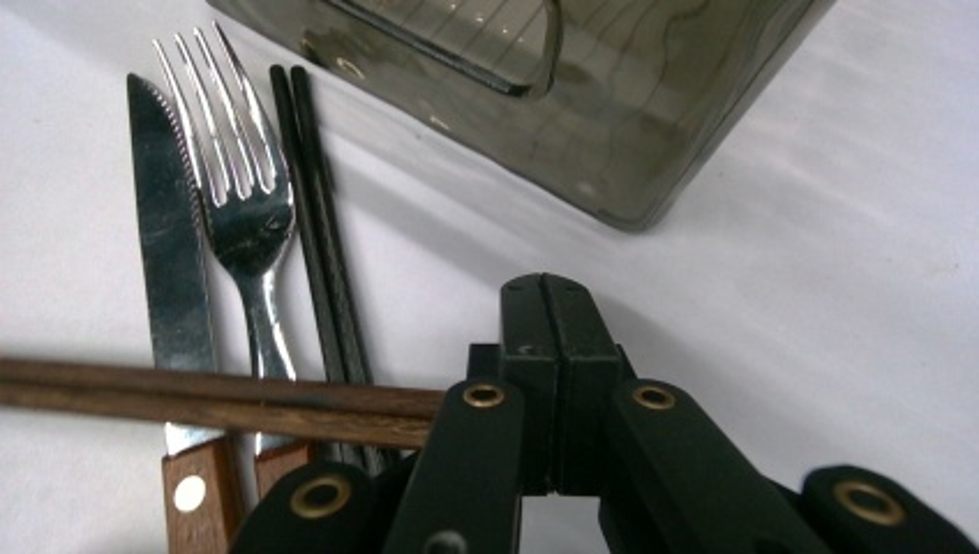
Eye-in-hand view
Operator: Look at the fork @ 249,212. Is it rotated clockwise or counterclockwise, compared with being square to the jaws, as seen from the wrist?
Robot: counterclockwise
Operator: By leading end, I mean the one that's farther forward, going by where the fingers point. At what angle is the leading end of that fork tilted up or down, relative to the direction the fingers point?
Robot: 53° up
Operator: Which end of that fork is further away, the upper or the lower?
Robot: the upper end
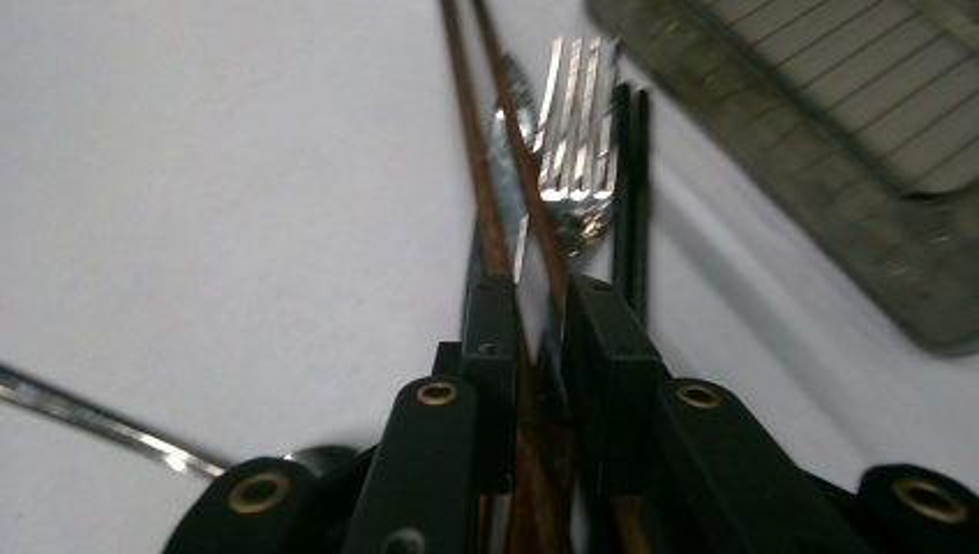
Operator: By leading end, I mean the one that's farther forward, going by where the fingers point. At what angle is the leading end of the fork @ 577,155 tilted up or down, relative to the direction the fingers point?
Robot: 51° up
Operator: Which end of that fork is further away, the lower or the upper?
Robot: the upper end
